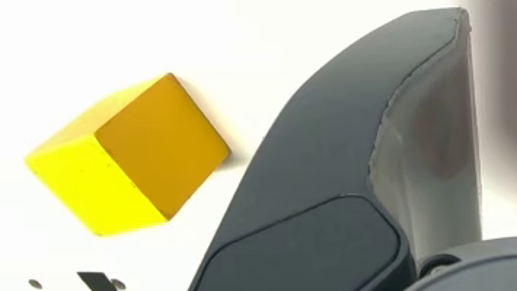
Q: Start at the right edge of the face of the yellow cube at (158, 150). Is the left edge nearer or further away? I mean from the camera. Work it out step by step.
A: Normal (right, down, forward): (0.68, -0.21, -0.70)
Result: nearer
